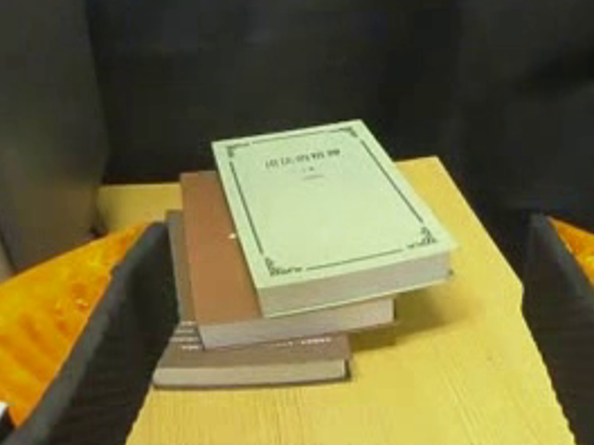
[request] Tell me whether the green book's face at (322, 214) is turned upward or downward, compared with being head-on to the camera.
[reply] Up
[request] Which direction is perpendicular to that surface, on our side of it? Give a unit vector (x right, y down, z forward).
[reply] x=-0.10, y=-0.81, z=-0.58
